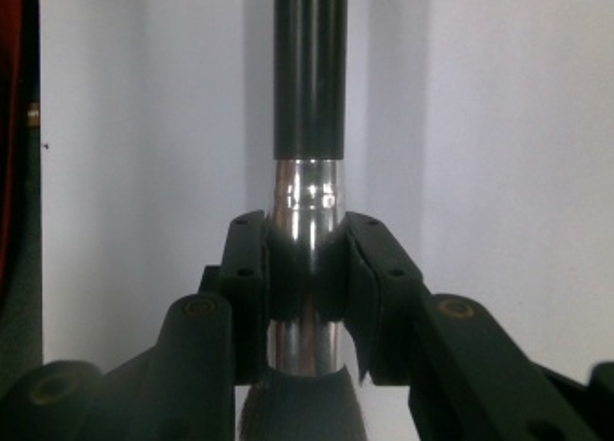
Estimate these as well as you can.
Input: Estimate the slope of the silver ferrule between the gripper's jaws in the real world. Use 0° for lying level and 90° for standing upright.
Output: 3 degrees
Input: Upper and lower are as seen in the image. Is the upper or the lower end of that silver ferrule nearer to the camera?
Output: The upper end
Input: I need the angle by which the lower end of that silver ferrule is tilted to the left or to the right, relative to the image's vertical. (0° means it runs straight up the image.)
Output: To the left by 1 degree
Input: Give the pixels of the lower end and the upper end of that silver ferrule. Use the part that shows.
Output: (305, 375) and (307, 160)
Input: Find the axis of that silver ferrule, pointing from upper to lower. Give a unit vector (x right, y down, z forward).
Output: (-0.01, 0.99, 0.16)
